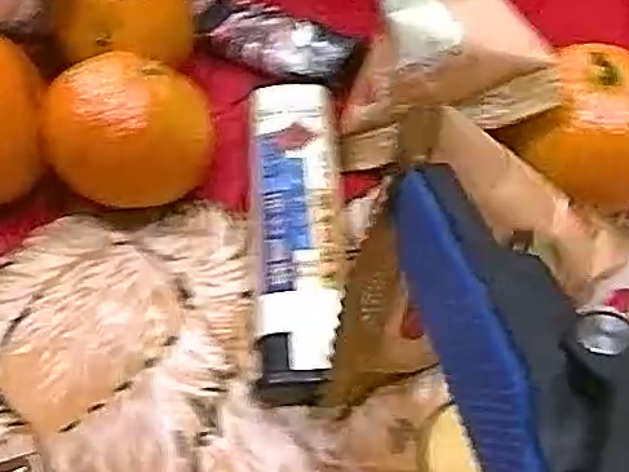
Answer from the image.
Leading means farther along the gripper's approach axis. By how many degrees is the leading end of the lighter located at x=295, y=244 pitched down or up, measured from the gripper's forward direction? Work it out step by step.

Ends: upper x=290, y=83; lower x=297, y=405
Axis, lower to upper (right, down, forward): [-0.04, -0.83, 0.55]
Fingers: [-0.14, -0.56, 0.82]
Result: 23 degrees up

